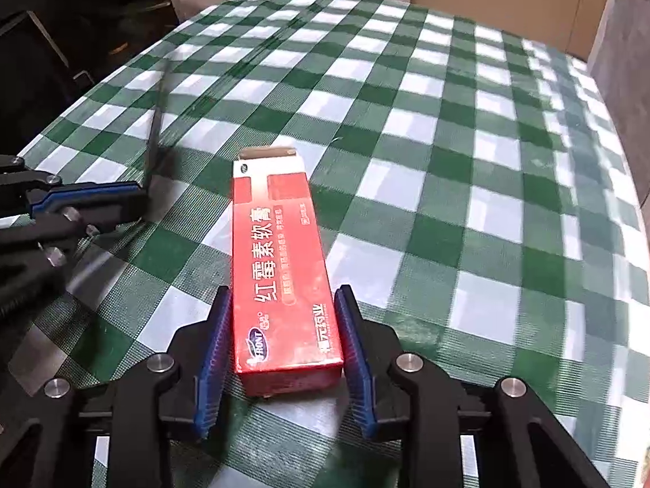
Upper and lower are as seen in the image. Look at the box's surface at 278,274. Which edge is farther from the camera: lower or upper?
Upper
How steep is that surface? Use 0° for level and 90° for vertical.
7 deg
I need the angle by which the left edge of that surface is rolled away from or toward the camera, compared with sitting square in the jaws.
Away by 2 deg
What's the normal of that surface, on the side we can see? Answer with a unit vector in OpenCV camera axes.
[0.05, -0.64, -0.76]
